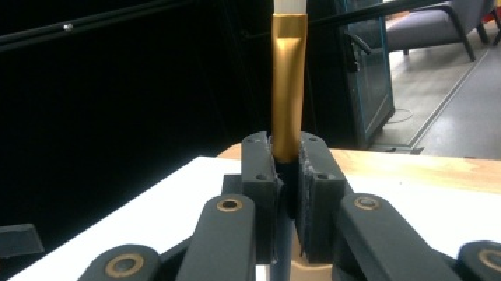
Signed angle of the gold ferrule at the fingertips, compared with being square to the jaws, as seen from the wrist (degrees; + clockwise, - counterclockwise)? 0
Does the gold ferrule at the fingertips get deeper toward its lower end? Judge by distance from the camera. Yes.
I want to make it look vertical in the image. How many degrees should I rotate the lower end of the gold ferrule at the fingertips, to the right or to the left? Turn it to the right by 2 deg.
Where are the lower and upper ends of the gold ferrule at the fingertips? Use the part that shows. [285, 162] and [290, 14]
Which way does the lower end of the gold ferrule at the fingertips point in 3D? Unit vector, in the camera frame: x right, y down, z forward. [0.01, 0.96, 0.28]
